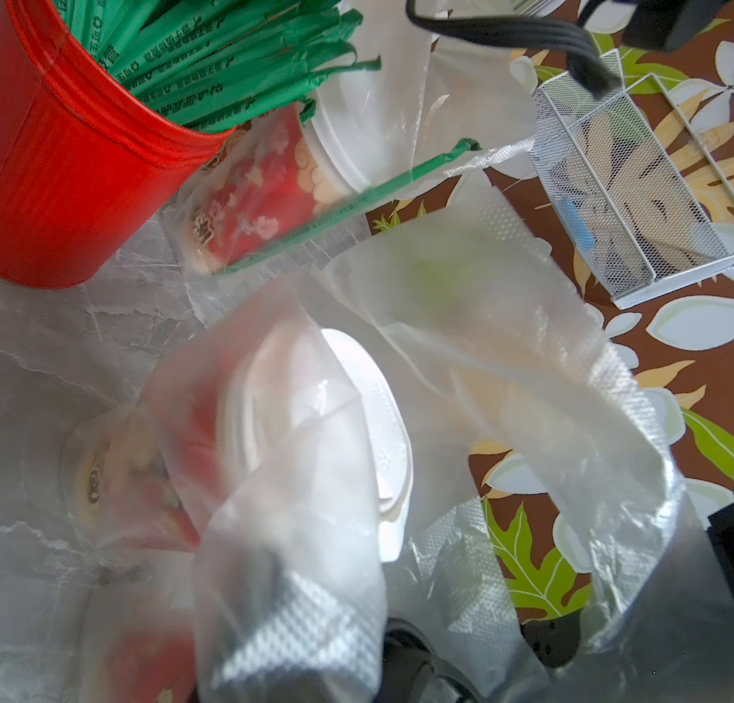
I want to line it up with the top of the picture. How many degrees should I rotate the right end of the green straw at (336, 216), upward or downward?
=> turn it down by 28 deg
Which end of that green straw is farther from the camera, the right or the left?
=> left
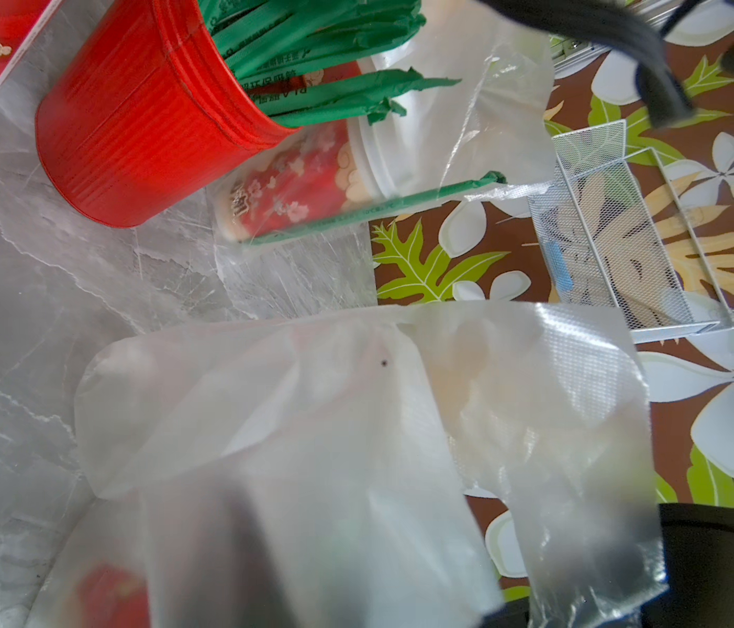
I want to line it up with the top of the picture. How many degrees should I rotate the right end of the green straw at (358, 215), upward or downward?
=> turn it down by 15 deg
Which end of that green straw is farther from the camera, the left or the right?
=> left
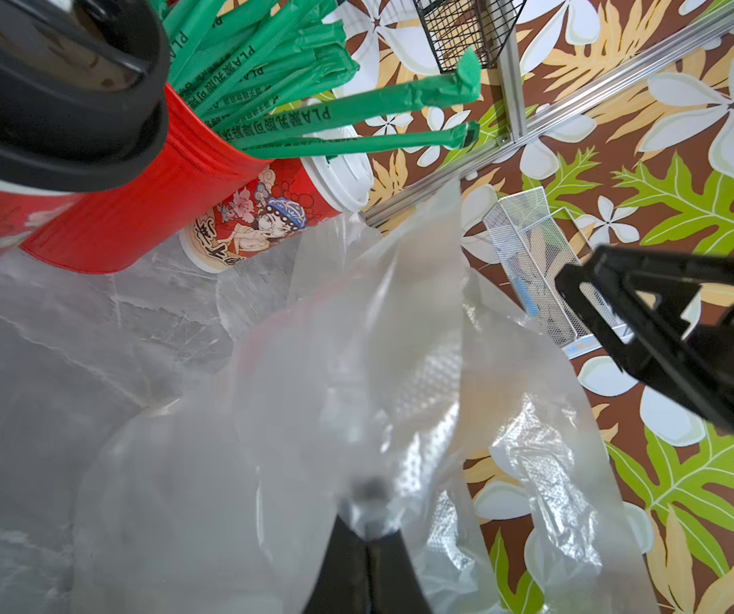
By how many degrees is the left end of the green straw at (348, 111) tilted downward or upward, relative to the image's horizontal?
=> down by 13 deg
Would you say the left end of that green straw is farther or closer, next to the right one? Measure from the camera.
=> farther
